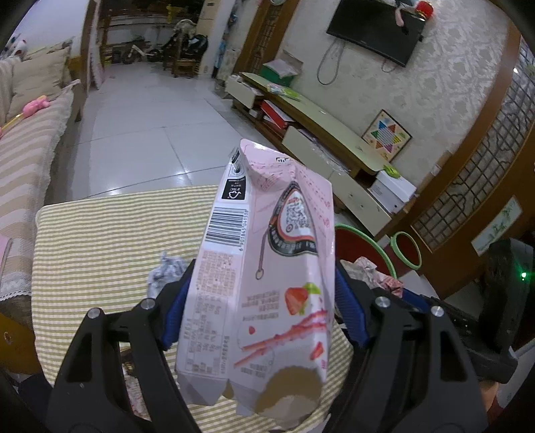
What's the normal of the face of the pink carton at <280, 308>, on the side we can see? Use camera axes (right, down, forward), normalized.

[-0.44, -0.49, -0.75]

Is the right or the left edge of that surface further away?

left

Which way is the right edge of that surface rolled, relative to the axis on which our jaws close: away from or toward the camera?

toward

